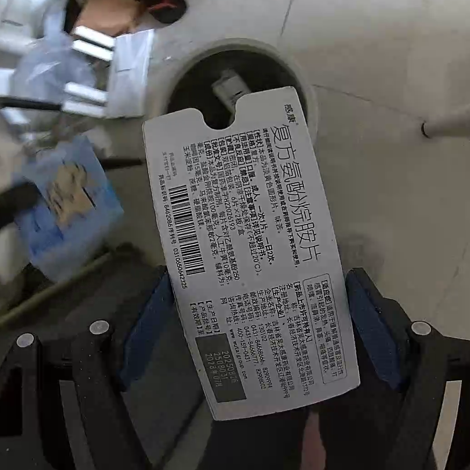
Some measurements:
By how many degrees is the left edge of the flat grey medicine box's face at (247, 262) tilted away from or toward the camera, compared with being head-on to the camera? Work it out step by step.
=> Normal (right, down, forward): [-0.07, 0.02, -1.00]
Result: Away by 1°
